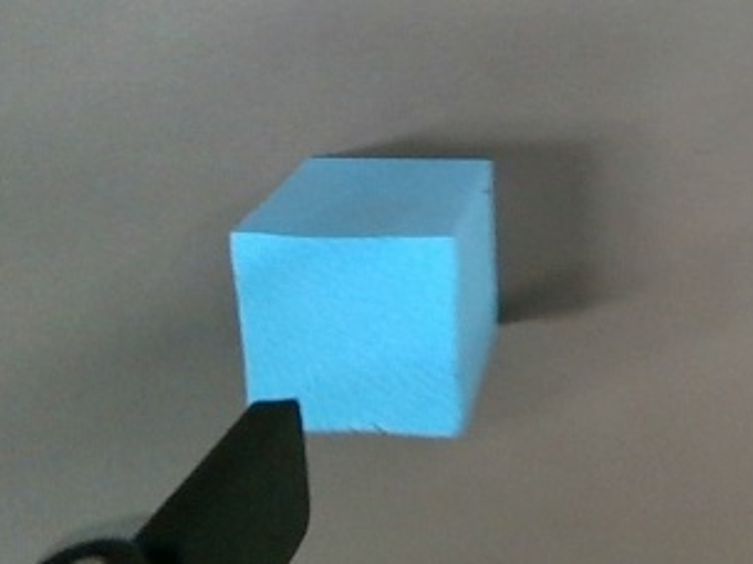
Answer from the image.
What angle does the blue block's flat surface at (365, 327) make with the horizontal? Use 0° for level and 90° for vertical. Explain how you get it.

Normal (right, down, forward): [-0.23, 0.35, -0.91]
Up: [-0.26, 0.43, -0.86]
Result: 6 deg

